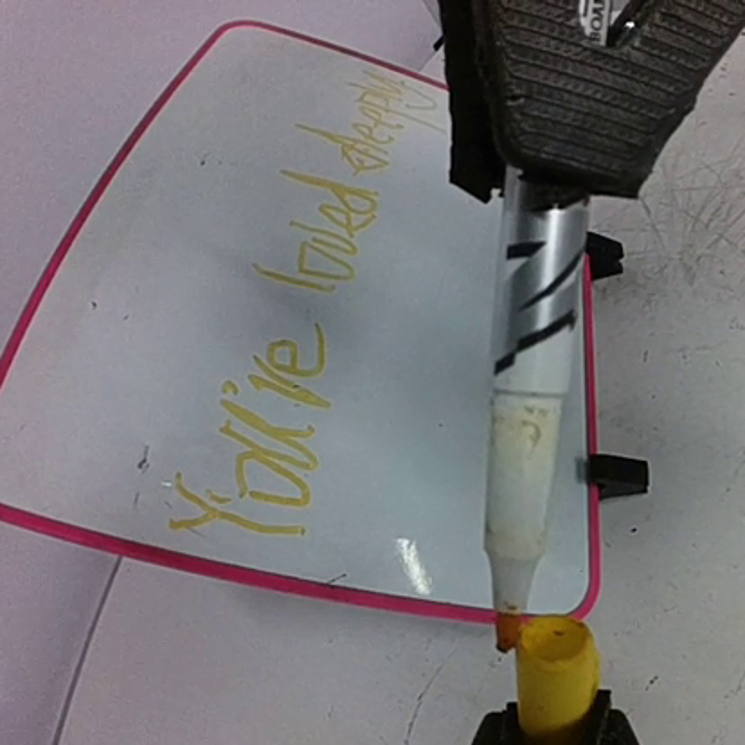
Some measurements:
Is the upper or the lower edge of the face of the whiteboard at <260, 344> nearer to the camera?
The lower edge.
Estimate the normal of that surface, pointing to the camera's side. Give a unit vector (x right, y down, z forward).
x=0.26, y=-0.47, z=-0.84
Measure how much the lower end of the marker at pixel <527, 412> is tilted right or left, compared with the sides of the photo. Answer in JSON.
{"direction": "left", "degrees": 6}
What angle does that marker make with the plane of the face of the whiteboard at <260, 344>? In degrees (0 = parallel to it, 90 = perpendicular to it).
41°.
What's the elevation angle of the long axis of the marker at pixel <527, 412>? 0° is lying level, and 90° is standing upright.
37°.
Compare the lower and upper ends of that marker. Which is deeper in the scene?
The lower end.
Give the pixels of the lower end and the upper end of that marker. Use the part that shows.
<505, 650> and <553, 173>
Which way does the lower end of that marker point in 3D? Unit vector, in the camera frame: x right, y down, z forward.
x=-0.04, y=0.98, z=0.22
